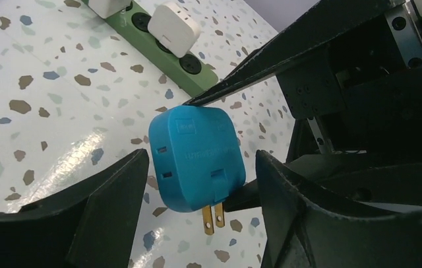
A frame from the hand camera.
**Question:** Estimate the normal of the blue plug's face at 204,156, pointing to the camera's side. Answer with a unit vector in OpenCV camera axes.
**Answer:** x=0.75, y=-0.27, z=-0.60

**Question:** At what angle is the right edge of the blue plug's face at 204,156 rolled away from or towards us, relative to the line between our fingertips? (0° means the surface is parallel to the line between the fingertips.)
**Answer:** Away by 49°

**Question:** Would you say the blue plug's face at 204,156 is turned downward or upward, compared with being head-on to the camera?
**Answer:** Up

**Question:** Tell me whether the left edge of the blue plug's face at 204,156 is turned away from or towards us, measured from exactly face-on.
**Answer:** Towards

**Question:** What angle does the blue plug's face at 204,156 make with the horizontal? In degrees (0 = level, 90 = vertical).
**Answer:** 18°

